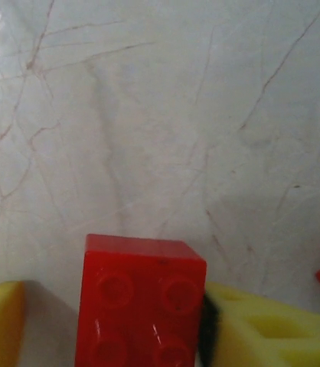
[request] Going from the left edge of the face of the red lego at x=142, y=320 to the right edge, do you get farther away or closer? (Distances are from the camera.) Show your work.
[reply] Normal (right, down, forward): (0.20, -0.03, -0.98)
Result: farther away
